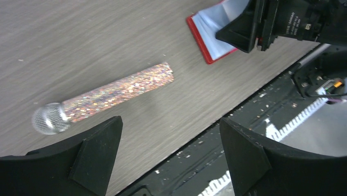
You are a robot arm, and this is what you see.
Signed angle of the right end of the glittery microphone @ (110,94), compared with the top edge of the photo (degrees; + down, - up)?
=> -23
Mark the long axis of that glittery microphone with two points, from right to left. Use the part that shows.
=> (171,69) and (33,126)
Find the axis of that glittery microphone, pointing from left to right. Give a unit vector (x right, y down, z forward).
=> x=0.88, y=-0.41, z=0.24
